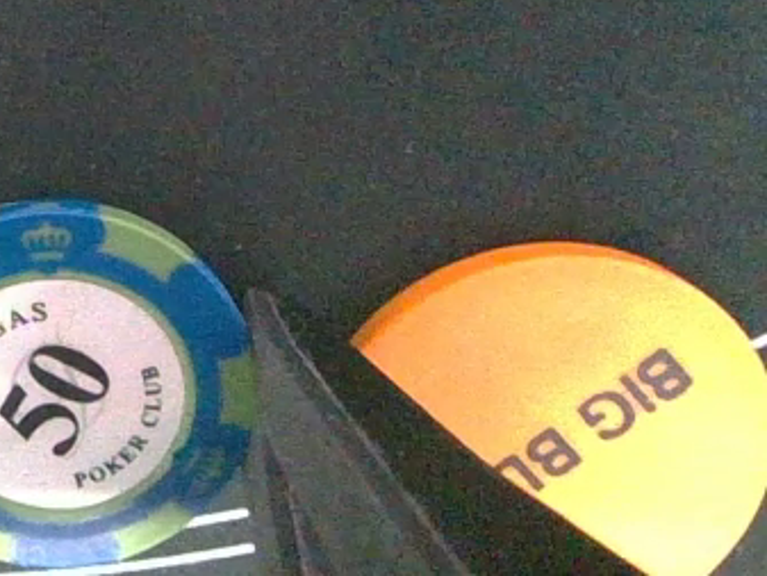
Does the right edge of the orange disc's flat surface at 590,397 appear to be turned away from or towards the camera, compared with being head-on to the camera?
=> away from the camera
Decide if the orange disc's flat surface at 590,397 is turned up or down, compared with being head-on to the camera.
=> down
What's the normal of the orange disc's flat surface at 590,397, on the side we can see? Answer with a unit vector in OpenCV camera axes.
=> [0.31, 0.44, -0.84]
